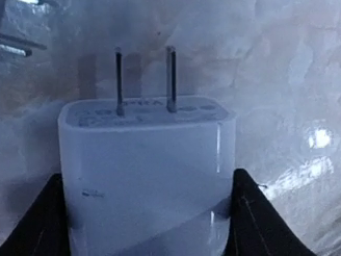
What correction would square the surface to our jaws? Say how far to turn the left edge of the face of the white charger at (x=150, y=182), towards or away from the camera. Turn it away from the camera by 7°
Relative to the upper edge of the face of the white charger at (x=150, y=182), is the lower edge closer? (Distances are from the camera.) No
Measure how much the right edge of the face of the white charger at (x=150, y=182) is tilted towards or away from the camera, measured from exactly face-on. Away from the camera by 8°
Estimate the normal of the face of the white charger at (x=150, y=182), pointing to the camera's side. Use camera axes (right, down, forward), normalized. (0.18, 0.27, -0.95)
